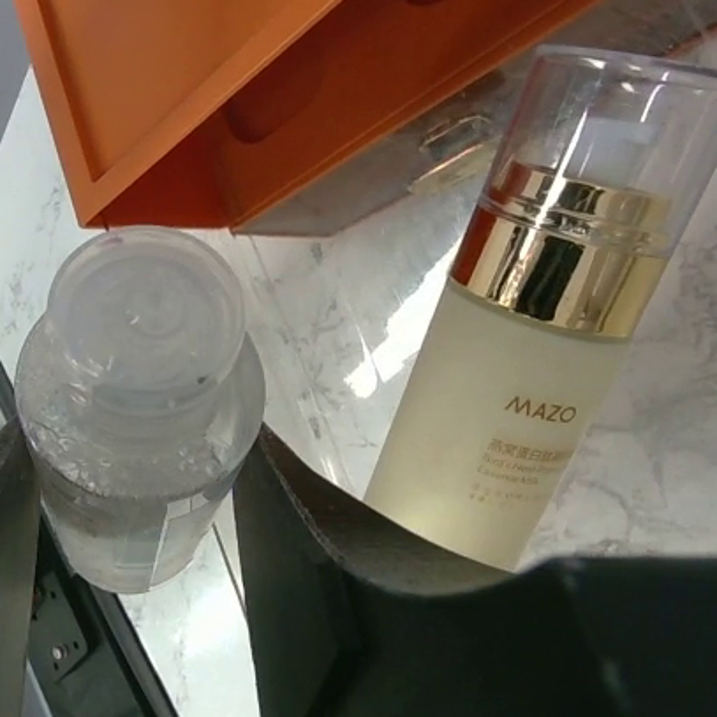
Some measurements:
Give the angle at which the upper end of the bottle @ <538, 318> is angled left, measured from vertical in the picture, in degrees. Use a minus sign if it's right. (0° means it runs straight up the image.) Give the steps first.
Ends: upper <659, 60>; lower <432, 540>
Result: -25

